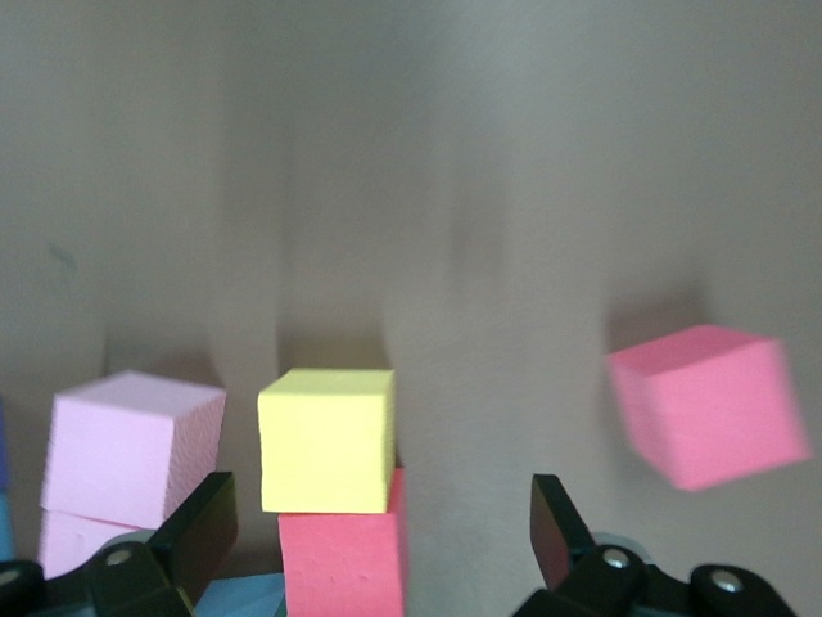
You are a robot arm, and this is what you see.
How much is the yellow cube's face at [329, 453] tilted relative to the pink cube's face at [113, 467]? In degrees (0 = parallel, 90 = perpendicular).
1 degree
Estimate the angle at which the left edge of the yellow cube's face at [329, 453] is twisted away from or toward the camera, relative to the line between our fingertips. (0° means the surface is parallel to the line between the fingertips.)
away from the camera by 1 degree
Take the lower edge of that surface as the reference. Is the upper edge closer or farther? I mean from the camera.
closer
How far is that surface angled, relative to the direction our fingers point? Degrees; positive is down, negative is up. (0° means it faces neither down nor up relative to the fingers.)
0
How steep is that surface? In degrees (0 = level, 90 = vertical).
1 degree
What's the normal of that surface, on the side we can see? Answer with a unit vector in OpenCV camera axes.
x=-0.03, y=0.08, z=-1.00
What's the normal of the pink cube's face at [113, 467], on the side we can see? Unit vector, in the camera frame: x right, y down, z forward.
x=-0.03, y=0.07, z=-1.00
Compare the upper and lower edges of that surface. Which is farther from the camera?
the lower edge
